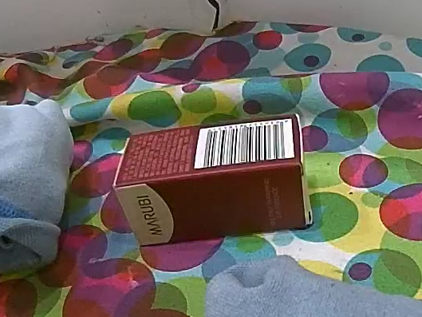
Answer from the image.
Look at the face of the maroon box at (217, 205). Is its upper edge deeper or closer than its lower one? Closer.
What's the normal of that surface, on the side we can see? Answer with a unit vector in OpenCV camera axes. (-0.07, 0.58, -0.81)
